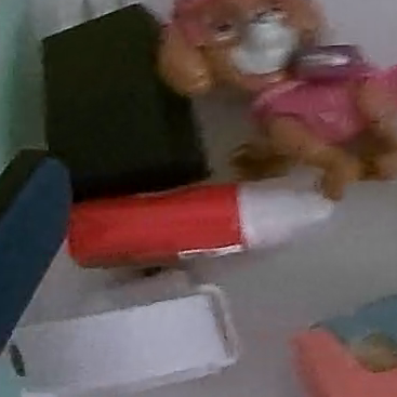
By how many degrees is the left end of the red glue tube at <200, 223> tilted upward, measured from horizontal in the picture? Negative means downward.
-7
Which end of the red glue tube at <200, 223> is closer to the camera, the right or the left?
right
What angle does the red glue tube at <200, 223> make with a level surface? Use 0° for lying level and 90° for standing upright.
11 deg
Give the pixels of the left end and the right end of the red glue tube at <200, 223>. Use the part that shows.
<66, 235> and <335, 204>
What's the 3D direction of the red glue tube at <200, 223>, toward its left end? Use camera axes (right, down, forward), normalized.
x=-0.97, y=0.13, z=0.18
